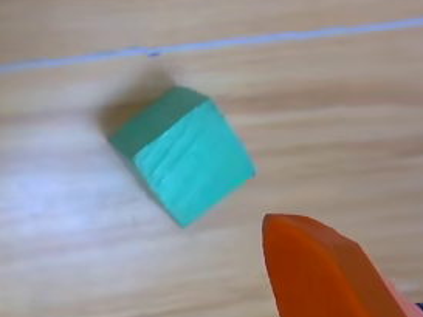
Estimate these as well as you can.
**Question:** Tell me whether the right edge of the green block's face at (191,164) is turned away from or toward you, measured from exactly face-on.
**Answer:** Away

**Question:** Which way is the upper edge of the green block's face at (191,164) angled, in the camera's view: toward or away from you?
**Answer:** Toward

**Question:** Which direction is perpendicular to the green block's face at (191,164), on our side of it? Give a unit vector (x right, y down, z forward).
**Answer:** [0.38, 0.22, -0.90]

